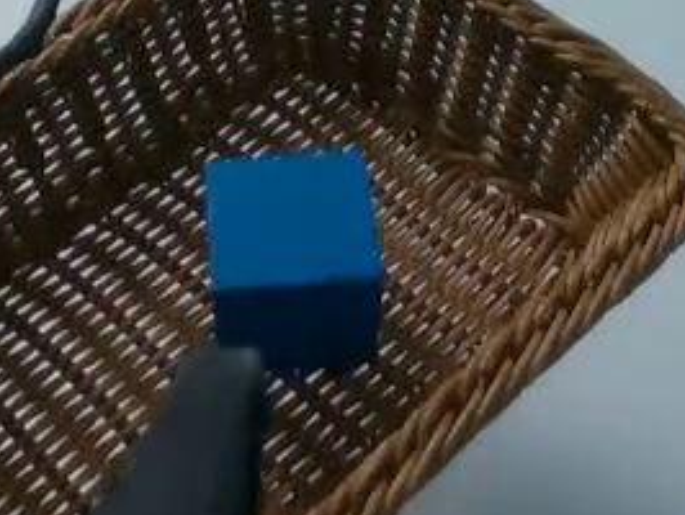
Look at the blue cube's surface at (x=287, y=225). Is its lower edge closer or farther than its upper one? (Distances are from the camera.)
closer
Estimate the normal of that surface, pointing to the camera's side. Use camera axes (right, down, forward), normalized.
[0.00, -0.64, -0.77]
